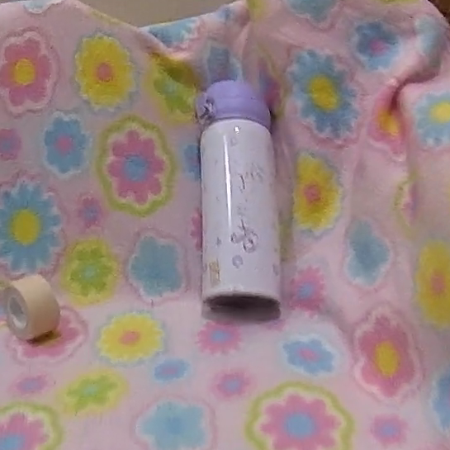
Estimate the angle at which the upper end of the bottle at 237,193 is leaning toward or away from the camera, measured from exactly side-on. 26 degrees away from the camera
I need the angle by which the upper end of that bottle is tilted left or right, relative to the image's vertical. 1 degree left
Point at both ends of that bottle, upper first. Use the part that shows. 231,81 and 237,307
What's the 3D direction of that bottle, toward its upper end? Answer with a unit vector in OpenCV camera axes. [0.02, -0.93, 0.37]
